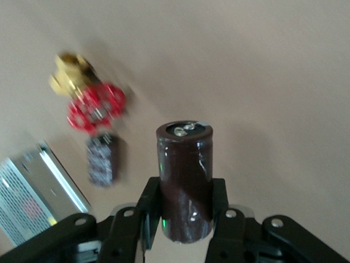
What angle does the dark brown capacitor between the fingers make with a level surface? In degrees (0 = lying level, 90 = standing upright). 9°.
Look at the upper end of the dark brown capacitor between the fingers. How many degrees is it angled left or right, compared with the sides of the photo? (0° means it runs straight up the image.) Left by 3°.
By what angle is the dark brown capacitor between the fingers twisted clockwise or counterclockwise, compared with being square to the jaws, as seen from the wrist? Counterclockwise by 1°.
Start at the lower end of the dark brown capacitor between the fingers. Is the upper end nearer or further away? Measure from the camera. Nearer.
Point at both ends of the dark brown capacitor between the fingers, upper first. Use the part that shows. (182,121) and (189,243)
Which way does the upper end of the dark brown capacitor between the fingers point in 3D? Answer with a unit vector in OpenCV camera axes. (-0.06, -0.97, -0.25)
